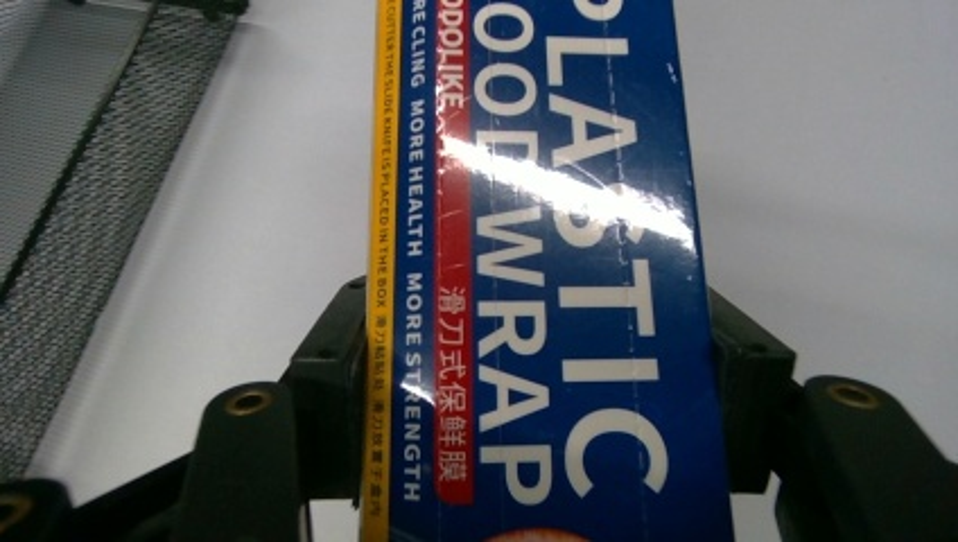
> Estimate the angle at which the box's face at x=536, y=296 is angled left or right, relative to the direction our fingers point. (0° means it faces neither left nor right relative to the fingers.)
Left by 2°.
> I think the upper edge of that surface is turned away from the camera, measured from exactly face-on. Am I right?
Yes.
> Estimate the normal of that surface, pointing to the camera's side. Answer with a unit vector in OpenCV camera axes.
[-0.03, -0.23, -0.97]
